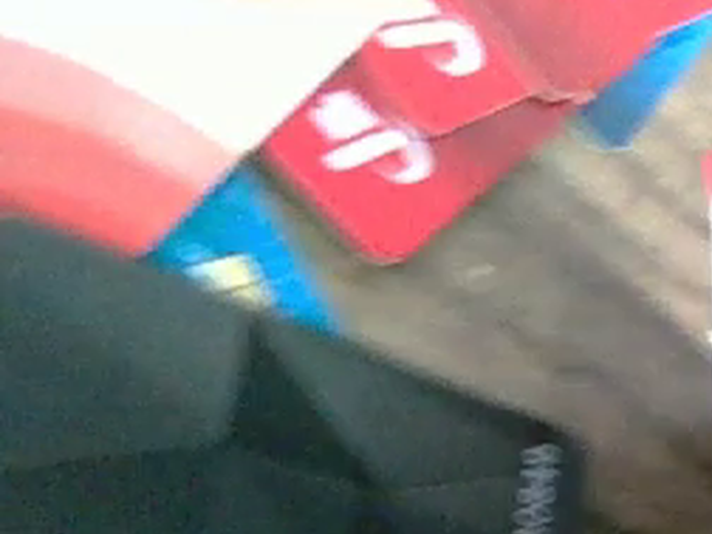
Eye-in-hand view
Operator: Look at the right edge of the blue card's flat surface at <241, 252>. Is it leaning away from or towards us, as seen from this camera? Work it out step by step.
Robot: Normal (right, down, forward): [0.37, -0.36, -0.86]
Result: away
